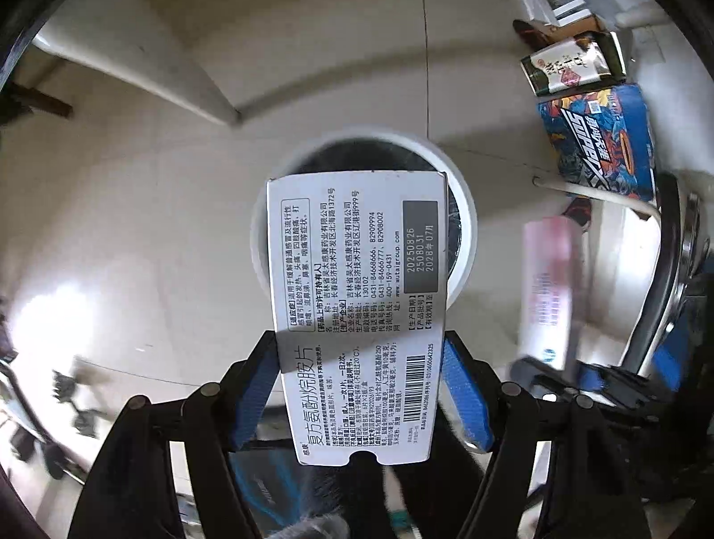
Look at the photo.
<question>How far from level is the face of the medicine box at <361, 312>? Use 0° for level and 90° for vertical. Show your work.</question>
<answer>Normal (right, down, forward): (-0.01, 0.13, -0.99)
Up: (0.13, 0.27, -0.95)
Result: 11 deg</answer>
